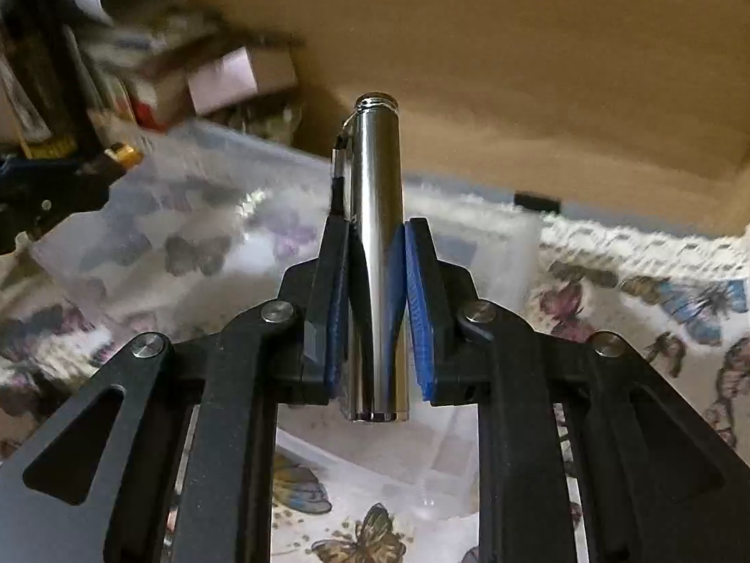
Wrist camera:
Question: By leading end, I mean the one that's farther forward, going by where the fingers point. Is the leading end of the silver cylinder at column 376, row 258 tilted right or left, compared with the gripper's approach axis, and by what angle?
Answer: 0 deg

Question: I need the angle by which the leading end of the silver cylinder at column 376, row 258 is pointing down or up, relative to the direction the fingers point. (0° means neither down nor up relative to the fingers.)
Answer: 32 deg up

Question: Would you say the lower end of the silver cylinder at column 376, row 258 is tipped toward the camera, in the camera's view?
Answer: yes

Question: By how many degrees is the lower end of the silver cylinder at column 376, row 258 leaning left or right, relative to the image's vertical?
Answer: 1 deg right

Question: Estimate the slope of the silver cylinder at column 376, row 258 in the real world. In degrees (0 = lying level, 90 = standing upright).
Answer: 14 deg

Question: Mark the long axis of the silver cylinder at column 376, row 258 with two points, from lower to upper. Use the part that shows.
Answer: column 378, row 422 and column 374, row 93

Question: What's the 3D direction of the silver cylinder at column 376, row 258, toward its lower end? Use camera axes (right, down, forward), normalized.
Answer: [0.01, 0.93, -0.37]

